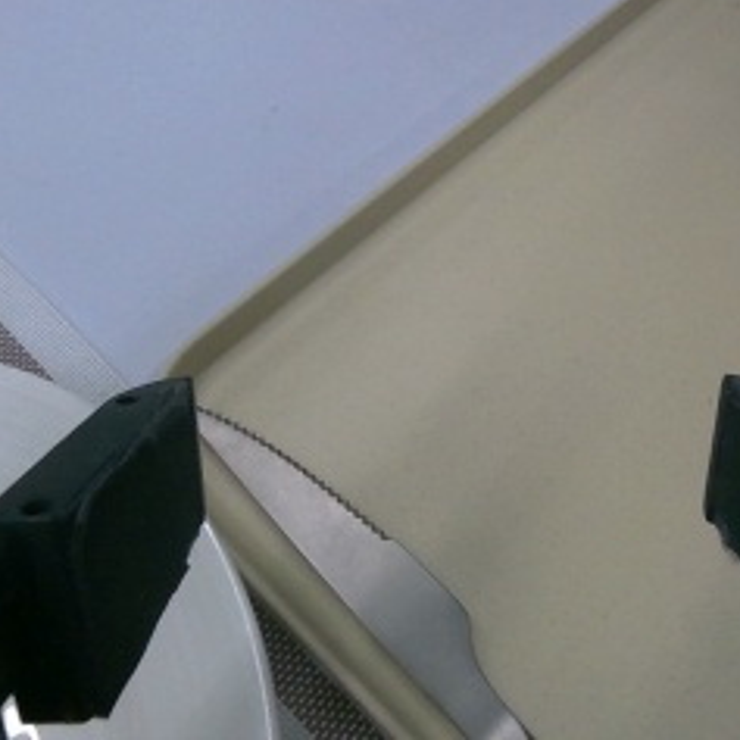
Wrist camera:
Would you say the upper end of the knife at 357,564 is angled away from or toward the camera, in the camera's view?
away

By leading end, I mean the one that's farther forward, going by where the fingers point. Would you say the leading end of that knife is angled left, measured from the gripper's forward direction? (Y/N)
Y

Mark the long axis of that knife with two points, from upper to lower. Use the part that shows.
204,405 and 525,739

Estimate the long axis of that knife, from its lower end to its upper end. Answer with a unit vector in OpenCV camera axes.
[-0.69, -0.63, 0.35]

